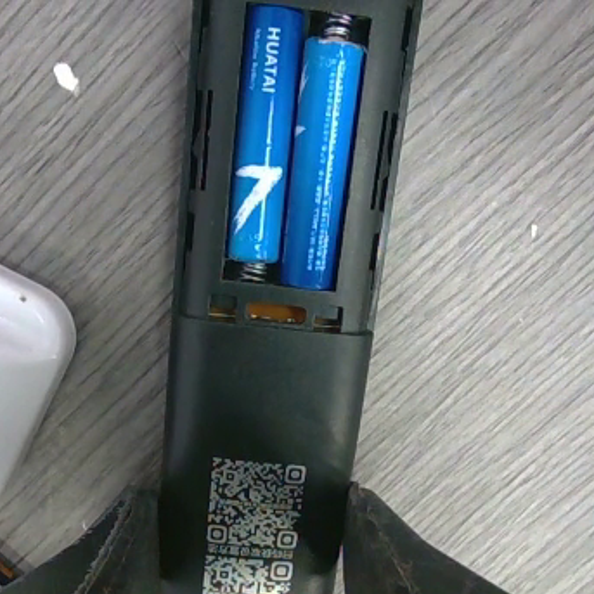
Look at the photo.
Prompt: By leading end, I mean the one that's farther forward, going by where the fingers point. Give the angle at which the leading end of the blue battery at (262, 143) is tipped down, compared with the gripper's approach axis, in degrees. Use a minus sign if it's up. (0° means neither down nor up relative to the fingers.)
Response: -54

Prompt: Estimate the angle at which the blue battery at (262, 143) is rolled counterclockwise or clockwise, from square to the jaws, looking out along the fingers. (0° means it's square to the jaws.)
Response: 10° clockwise

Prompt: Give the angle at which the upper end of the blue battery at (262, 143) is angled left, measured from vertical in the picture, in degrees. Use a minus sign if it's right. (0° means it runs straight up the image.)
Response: -7

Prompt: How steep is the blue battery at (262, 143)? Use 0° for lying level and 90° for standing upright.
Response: 3°

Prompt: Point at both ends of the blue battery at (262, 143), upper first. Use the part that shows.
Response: (280, 7) and (246, 264)

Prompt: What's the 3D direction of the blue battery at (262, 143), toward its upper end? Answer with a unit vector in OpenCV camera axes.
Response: (0.14, -0.99, -0.06)

